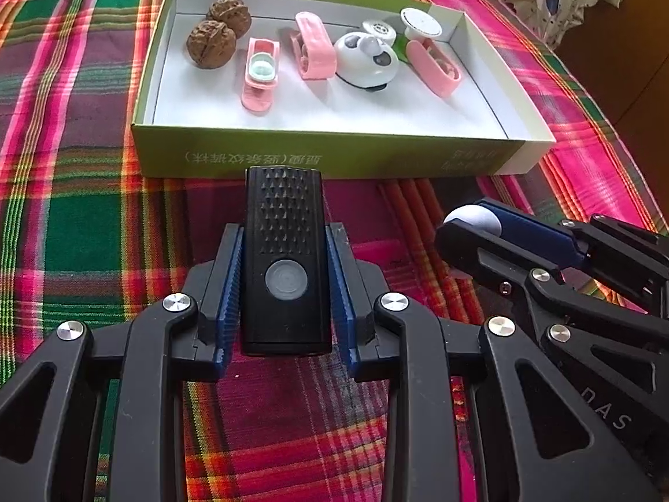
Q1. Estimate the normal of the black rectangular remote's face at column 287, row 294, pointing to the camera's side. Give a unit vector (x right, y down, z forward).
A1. (0.24, -0.23, -0.95)

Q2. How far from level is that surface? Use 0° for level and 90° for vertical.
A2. 10°

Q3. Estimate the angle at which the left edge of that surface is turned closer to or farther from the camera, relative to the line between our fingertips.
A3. closer to the camera by 5°

